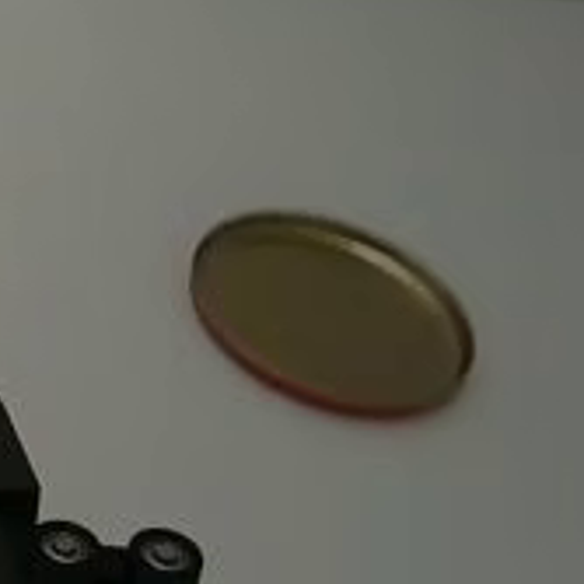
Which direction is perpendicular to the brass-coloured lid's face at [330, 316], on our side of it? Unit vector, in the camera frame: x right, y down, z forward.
(0.36, -0.59, -0.73)

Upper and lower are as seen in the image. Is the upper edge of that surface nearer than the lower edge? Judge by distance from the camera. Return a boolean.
False

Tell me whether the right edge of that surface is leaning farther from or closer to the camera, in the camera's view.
Farther

